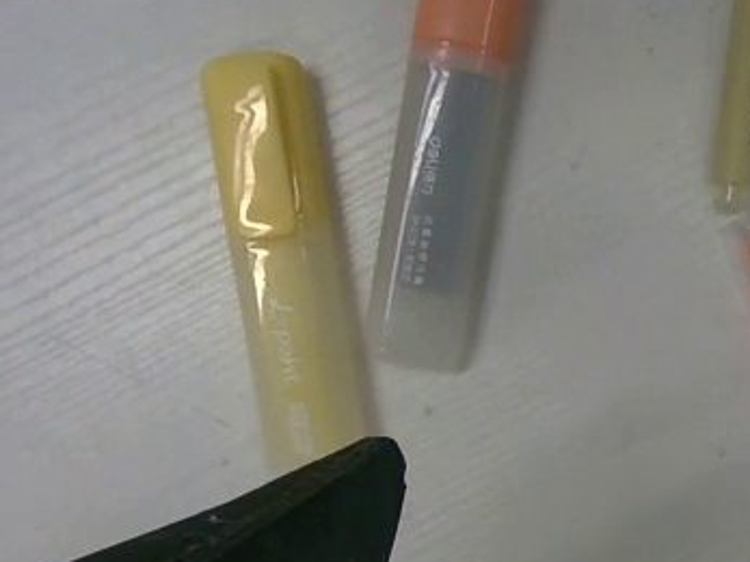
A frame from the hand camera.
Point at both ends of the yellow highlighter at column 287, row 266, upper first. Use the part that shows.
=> column 249, row 54 and column 325, row 463
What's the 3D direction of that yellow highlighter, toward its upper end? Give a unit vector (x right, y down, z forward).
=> (-0.15, -0.99, 0.01)
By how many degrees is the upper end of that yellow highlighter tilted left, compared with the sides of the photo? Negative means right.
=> 11
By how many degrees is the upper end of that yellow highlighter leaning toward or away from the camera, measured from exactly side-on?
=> 2° away from the camera
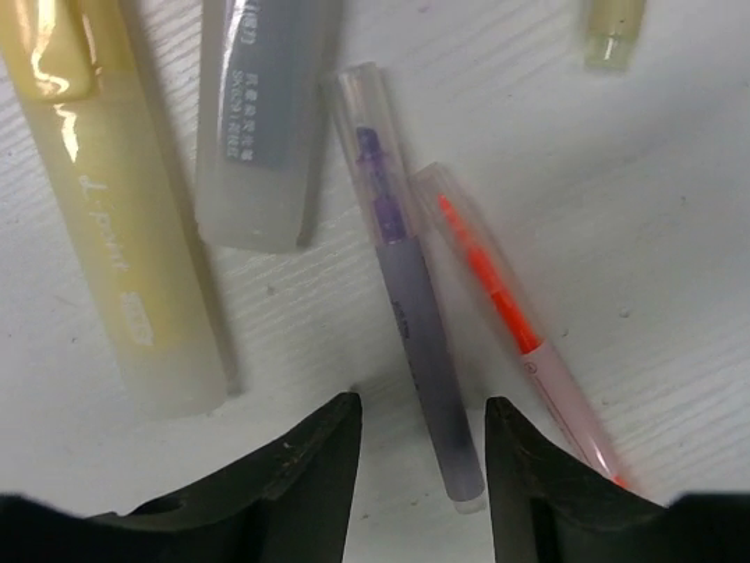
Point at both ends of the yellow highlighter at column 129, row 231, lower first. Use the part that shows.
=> column 189, row 416 and column 52, row 0
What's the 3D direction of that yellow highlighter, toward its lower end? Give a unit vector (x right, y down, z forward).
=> (0.13, 0.95, 0.30)
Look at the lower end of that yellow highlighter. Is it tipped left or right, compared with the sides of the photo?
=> Right
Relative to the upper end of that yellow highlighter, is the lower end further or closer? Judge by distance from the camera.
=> Further
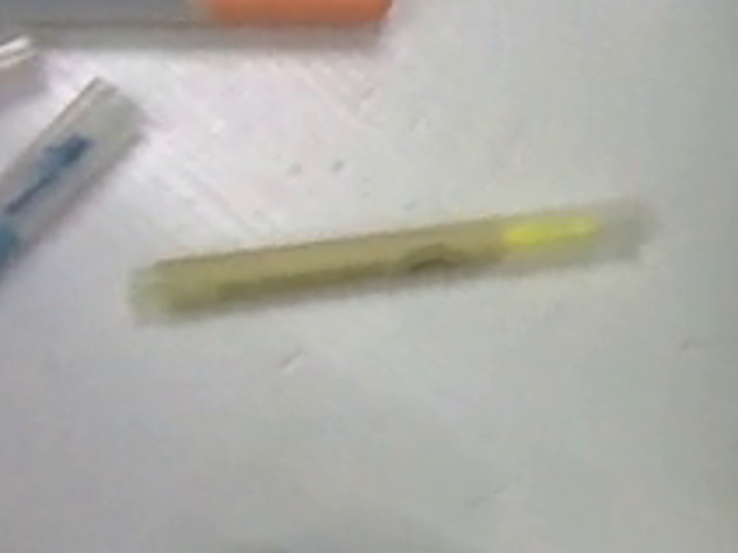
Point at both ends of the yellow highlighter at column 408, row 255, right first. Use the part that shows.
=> column 652, row 224 and column 133, row 290
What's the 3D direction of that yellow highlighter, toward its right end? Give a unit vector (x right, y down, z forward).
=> (0.96, -0.15, 0.24)
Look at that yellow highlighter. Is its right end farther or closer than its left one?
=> Farther
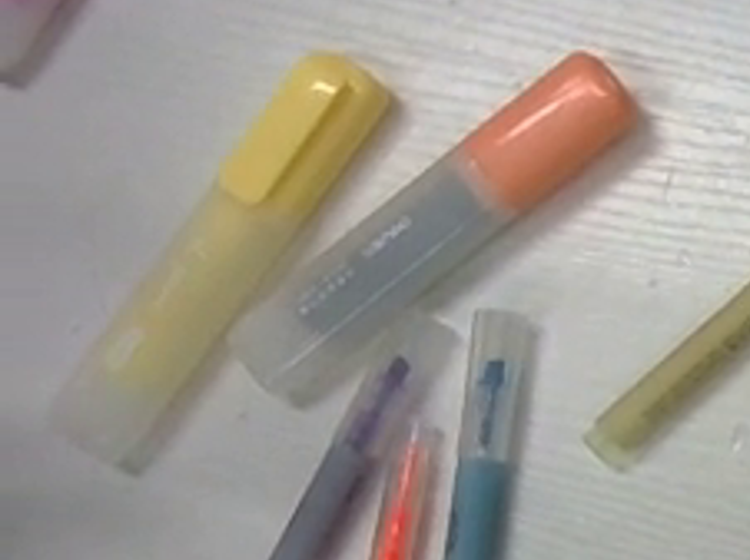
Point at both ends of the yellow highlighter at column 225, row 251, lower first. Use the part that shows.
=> column 78, row 449 and column 360, row 68
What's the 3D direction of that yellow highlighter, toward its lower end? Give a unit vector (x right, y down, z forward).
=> (-0.55, 0.83, 0.13)
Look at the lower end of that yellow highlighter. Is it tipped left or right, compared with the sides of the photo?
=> Left
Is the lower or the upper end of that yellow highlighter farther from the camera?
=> The lower end
